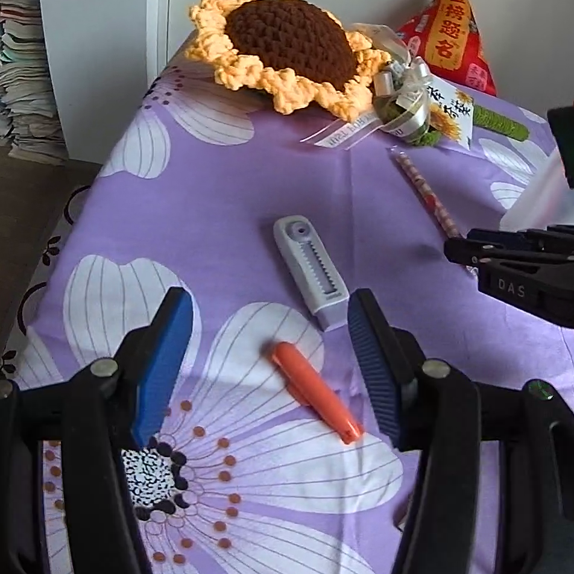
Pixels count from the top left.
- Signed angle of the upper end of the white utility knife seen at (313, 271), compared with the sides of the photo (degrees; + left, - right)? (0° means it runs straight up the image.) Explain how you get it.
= Ends: upper (285, 215); lower (340, 327)
Result: 26
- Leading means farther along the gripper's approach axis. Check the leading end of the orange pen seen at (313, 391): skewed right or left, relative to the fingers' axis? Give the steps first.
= Ends: upper (270, 339); lower (358, 441)
Axis, lower to upper (right, down, forward): x=-0.62, y=-0.73, z=0.28
Fingers: x=-0.04, y=-0.47, z=0.88
Result: Left
